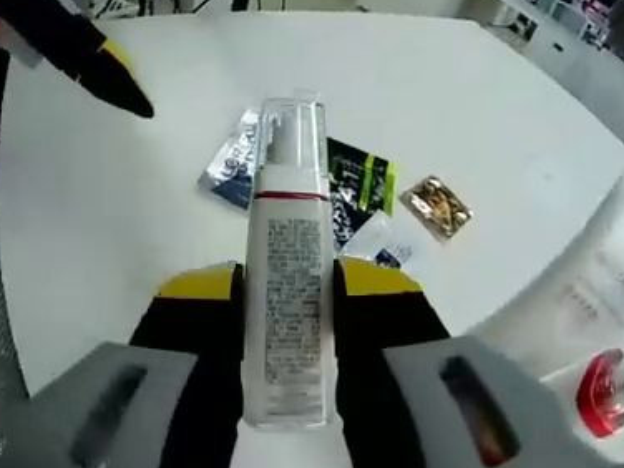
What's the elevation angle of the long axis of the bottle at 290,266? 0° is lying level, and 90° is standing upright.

19 deg

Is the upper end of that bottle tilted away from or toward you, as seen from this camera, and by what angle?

Away by 10 deg

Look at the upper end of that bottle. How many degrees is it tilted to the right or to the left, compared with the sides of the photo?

Right by 3 deg

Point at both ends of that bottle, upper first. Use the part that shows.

297,99 and 282,428

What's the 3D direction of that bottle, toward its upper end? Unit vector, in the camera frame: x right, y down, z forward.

(0.02, -0.97, 0.23)

